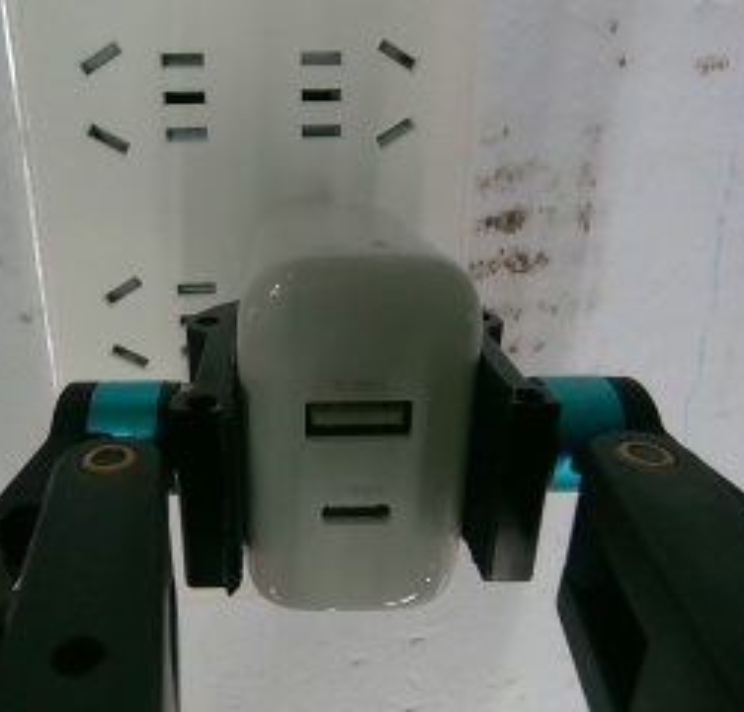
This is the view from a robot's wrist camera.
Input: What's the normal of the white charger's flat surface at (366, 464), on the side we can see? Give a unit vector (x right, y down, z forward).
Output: (0.19, 0.30, -0.93)
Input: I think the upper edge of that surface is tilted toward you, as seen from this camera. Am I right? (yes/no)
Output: yes
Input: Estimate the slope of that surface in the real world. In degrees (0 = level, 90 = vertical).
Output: 3 degrees
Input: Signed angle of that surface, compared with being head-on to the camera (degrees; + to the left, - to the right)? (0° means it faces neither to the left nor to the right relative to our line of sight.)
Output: -12
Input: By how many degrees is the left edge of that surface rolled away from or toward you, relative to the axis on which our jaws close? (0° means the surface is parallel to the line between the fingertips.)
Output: 3 degrees toward me
